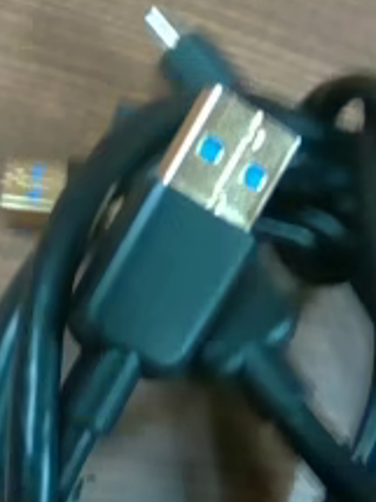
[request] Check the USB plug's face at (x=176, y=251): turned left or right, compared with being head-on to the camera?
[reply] right
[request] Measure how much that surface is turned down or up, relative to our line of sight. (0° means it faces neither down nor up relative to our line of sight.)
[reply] 5° up
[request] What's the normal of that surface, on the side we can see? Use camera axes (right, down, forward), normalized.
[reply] x=0.37, y=-0.07, z=-0.93
